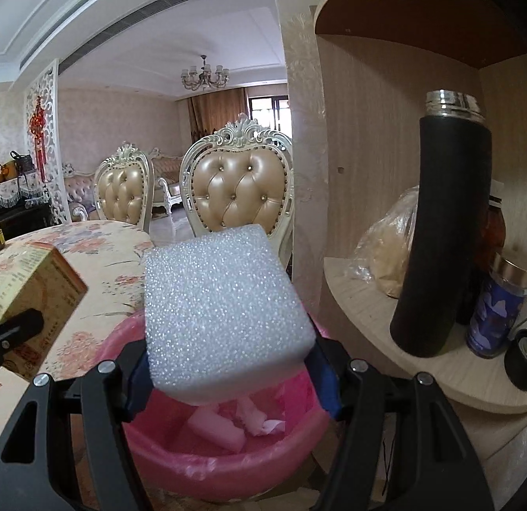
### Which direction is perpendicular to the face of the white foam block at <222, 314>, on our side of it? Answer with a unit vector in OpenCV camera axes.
[0.01, -0.64, -0.77]

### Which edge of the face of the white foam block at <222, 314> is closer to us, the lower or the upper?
lower

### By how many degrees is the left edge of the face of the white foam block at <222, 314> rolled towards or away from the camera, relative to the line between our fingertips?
5° away

